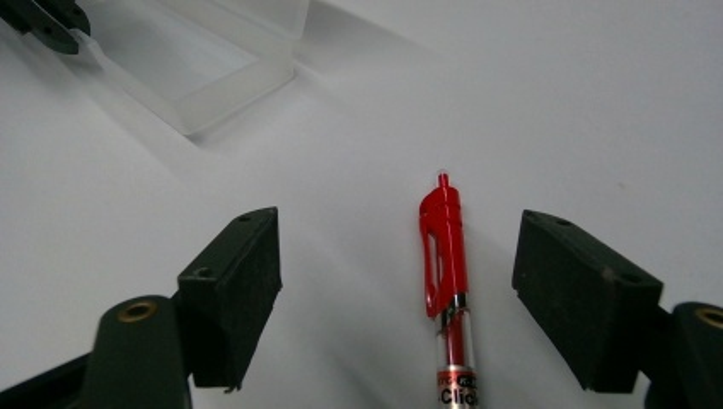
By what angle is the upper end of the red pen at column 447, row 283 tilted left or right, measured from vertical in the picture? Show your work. Ends: upper column 436, row 173; lower column 461, row 408
Result: 6 degrees left
